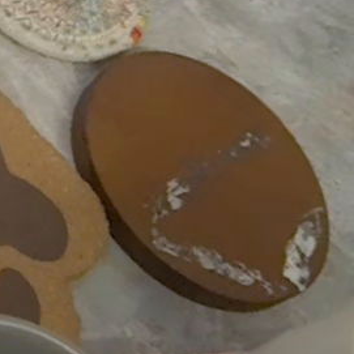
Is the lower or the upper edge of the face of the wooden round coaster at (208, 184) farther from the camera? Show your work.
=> Normal (right, down, forward): x=0.56, y=-0.44, z=-0.70
Result: The upper edge
